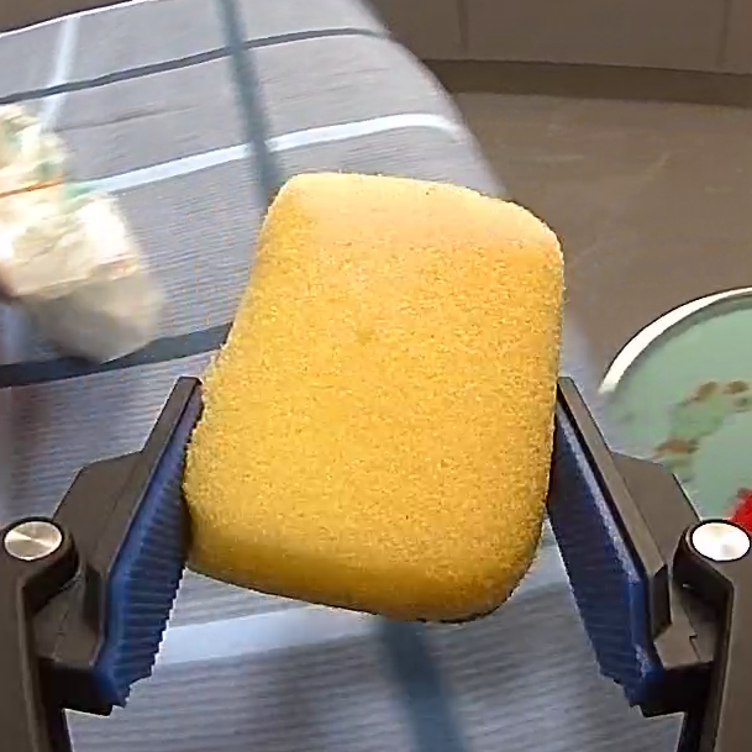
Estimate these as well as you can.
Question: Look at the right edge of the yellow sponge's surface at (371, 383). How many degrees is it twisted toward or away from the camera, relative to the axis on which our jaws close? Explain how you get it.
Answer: Normal (right, down, forward): (-0.03, -0.45, -0.89)
Line between the fingertips: (1.00, 0.00, 0.01)
Result: 3 degrees toward

